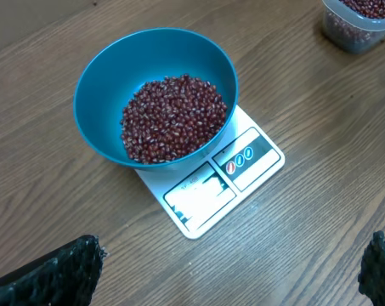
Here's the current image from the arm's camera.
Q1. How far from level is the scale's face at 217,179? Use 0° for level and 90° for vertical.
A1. 7 degrees

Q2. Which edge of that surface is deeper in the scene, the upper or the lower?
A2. The upper edge

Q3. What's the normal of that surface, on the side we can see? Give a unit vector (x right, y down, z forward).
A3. [-0.09, -0.31, -0.95]

